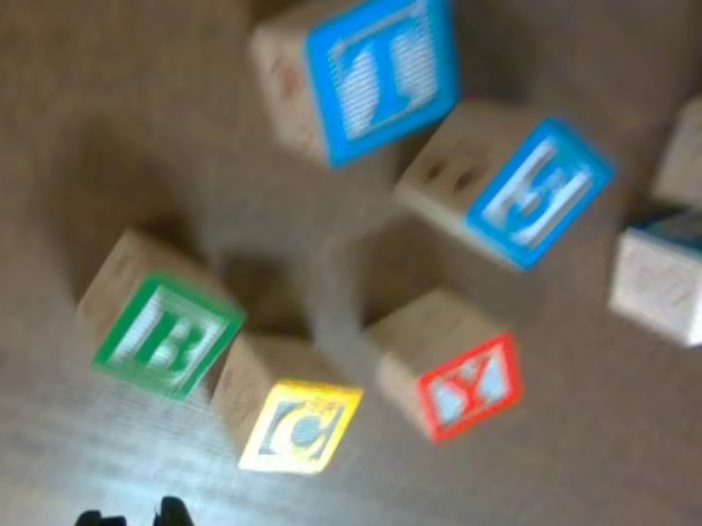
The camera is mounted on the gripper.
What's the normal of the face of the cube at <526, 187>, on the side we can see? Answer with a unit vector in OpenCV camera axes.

x=0.47, y=0.39, z=-0.79

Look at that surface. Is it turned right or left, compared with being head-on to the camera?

Right.

